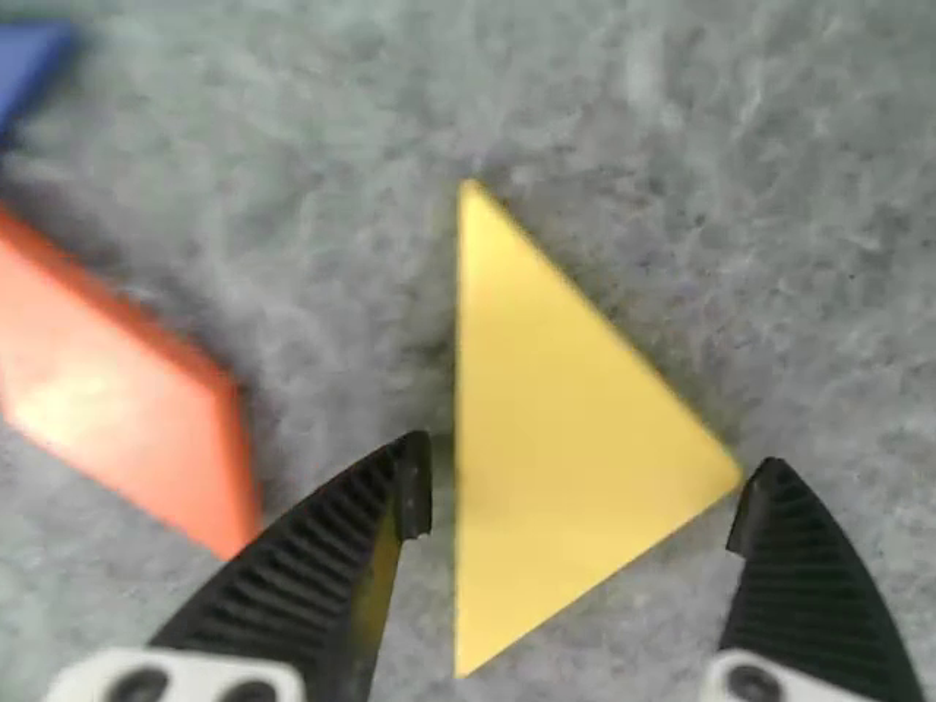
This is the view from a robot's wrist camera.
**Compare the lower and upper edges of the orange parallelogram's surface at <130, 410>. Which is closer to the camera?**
Upper

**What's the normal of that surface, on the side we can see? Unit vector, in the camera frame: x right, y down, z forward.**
x=0.01, y=0.34, z=-0.94

